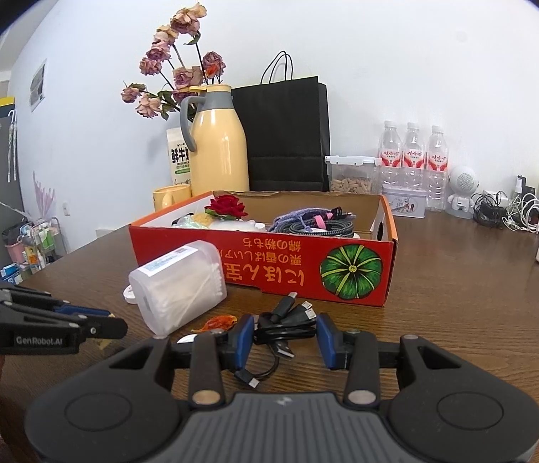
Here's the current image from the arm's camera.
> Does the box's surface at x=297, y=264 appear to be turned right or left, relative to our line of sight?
Left
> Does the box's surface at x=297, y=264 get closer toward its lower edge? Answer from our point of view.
No
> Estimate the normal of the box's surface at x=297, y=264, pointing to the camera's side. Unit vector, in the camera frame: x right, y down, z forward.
[-0.34, 0.36, -0.87]
